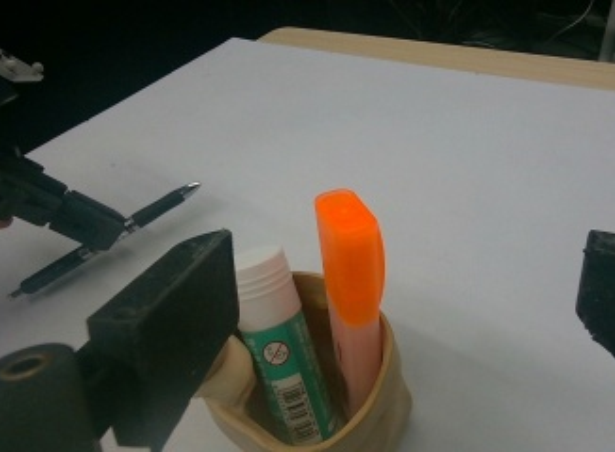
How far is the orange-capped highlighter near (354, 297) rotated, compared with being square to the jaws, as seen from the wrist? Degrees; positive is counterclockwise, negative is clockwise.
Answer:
3
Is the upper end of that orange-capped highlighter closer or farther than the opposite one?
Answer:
Closer
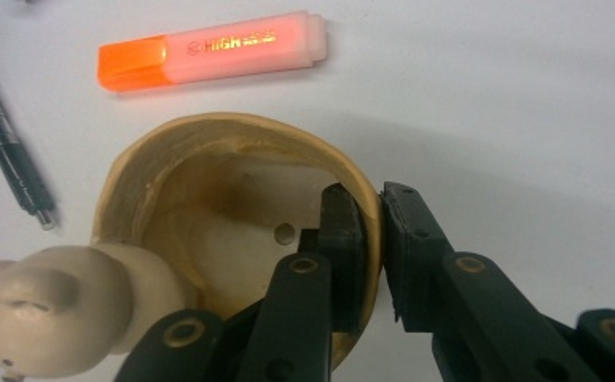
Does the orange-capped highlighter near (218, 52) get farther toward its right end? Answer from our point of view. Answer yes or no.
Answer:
No
